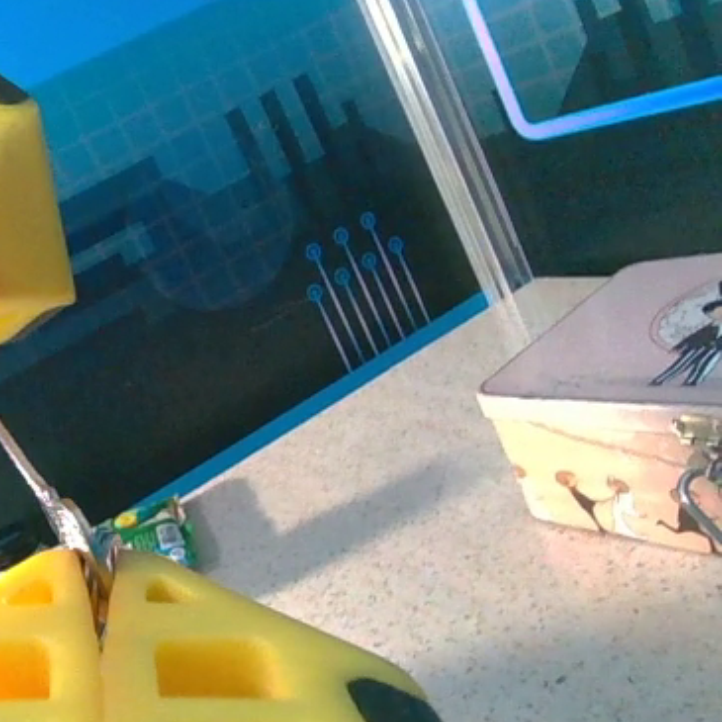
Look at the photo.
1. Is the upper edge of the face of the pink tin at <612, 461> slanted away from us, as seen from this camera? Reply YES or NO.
NO
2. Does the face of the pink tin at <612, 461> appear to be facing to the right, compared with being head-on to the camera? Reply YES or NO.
NO
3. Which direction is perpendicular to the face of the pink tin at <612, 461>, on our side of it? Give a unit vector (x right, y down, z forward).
[-0.64, 0.50, -0.58]
